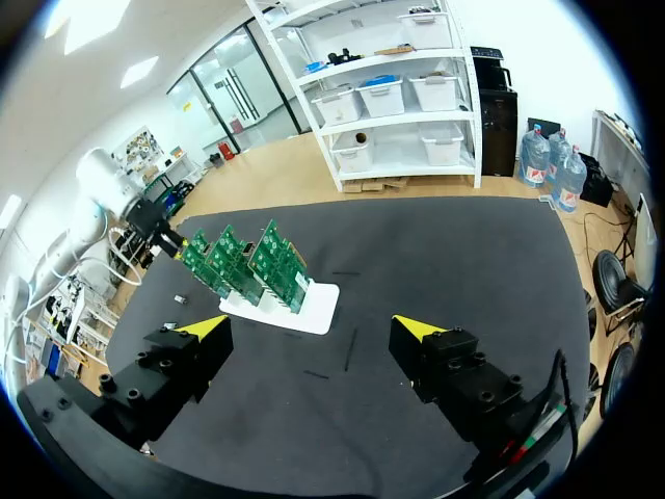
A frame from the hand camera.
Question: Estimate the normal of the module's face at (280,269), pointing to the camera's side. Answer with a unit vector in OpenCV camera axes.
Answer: x=0.92, y=0.01, z=-0.39

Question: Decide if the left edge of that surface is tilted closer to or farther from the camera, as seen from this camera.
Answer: closer

